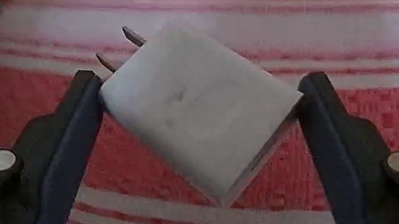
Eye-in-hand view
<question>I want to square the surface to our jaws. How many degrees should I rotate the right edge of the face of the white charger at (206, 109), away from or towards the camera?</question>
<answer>turn it 7° away from the camera</answer>
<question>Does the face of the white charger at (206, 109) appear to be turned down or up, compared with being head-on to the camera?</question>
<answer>up</answer>
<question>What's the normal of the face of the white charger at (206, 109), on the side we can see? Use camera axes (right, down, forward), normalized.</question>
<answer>(-0.12, -0.35, -0.93)</answer>
